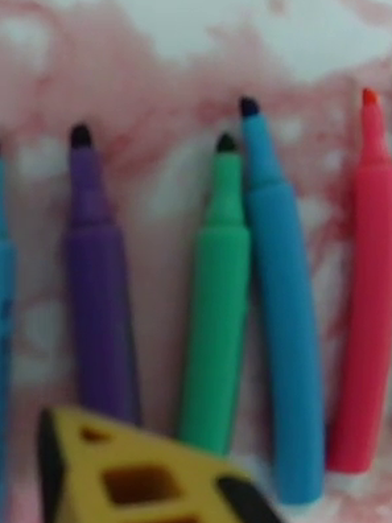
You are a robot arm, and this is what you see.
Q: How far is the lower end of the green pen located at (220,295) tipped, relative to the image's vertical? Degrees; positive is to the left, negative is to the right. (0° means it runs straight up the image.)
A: 5
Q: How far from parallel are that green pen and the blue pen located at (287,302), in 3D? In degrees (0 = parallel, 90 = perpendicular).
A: 15 degrees
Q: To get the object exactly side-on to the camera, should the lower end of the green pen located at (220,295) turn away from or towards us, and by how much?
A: turn it away from us by 2 degrees
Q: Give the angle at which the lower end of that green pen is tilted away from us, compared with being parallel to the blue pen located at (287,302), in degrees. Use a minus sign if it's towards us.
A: -7
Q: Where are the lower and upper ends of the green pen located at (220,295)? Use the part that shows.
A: (200,453) and (225,134)
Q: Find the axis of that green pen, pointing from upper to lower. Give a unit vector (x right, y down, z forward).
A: (-0.05, 1.00, -0.08)
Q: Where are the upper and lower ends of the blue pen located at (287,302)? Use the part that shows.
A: (245,97) and (297,506)
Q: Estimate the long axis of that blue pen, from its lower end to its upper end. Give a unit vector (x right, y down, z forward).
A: (-0.19, -0.98, -0.03)
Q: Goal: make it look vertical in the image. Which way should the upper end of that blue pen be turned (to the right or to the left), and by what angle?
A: turn it to the right by 7 degrees
